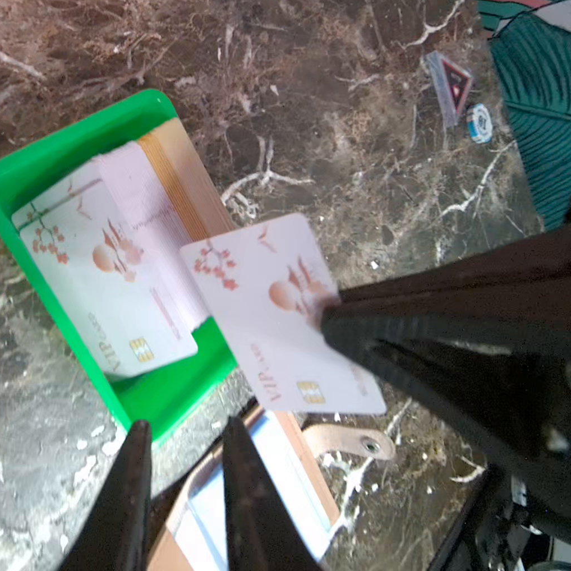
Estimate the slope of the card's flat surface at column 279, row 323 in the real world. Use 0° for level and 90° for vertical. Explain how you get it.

Normal (right, down, forward): [-0.21, 0.59, -0.78]
Up: [0.69, 0.03, -0.73]
Result: 64°.

